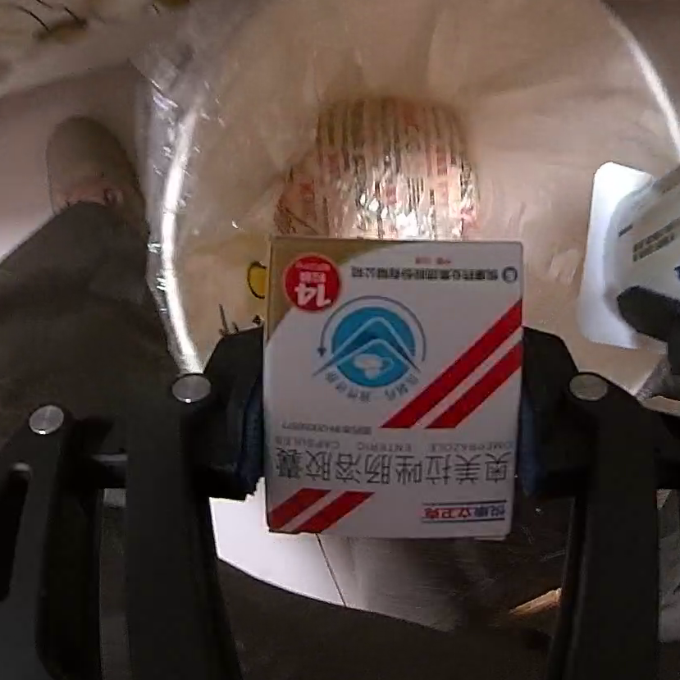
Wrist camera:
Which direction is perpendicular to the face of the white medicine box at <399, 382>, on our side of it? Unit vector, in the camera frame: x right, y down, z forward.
[-0.07, 0.04, -1.00]
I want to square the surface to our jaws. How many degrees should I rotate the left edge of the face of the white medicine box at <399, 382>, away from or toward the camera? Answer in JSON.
{"turn": "away", "degrees": 1}
